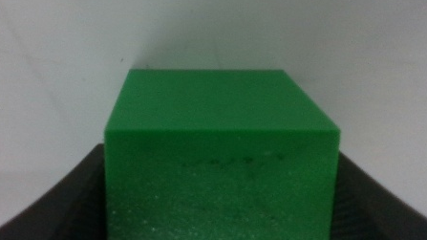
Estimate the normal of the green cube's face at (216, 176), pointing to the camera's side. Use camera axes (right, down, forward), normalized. x=0.10, y=0.34, z=-0.94
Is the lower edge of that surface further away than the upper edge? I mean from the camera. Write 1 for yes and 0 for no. 1
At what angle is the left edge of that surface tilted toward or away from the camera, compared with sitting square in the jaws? 3° toward the camera.
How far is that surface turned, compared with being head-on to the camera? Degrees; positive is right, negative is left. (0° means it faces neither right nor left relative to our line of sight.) 6
